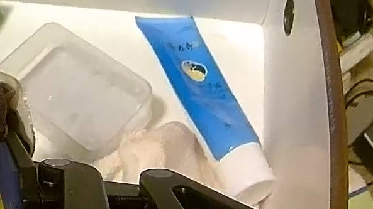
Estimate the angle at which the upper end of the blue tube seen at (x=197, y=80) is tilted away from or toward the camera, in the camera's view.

Away from the camera by 43°.

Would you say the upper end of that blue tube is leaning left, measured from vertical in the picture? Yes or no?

Yes.

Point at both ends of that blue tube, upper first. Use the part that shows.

(x=153, y=5) and (x=238, y=156)

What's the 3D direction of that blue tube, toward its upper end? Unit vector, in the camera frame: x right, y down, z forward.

[-0.36, -0.69, 0.63]

